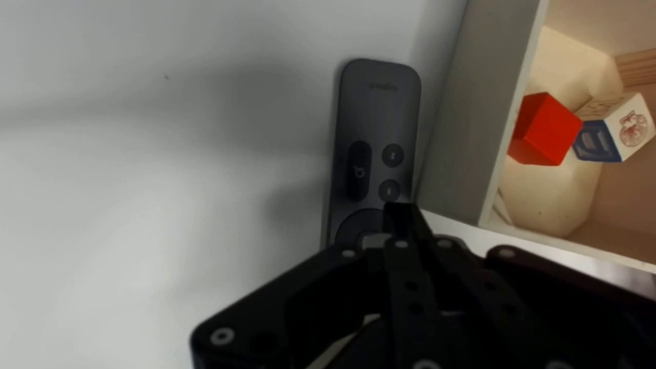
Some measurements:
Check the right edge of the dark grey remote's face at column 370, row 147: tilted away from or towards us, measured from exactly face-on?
away
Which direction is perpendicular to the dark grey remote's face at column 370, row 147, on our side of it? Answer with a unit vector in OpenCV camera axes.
x=0.24, y=0.06, z=-0.97
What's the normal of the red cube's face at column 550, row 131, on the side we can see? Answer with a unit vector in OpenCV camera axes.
x=0.20, y=0.11, z=-0.97
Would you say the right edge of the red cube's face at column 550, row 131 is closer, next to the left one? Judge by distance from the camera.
no
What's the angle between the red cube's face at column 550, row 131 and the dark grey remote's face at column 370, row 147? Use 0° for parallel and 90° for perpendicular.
3°
